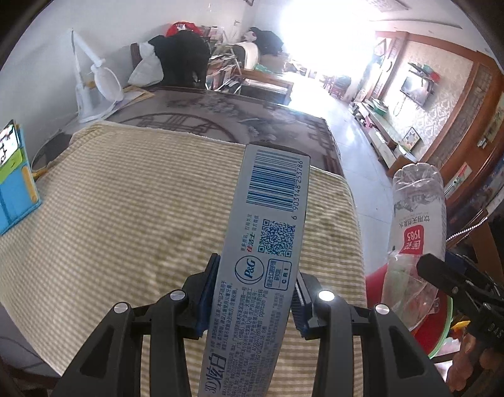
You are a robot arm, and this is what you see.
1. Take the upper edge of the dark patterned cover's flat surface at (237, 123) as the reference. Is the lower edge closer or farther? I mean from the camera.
Closer
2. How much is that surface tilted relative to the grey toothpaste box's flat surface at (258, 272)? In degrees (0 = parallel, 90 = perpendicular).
24 degrees
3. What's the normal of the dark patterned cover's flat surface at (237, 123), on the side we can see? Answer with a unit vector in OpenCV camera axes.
[0.19, -0.64, -0.74]
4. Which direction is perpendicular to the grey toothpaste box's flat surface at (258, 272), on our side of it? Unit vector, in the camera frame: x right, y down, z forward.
[0.04, -0.31, -0.95]
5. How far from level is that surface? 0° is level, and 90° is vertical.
24 degrees
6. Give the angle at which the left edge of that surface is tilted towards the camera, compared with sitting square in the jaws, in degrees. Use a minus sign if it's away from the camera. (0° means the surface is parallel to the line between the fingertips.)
2
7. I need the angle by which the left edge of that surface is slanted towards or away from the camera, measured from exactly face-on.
4 degrees towards
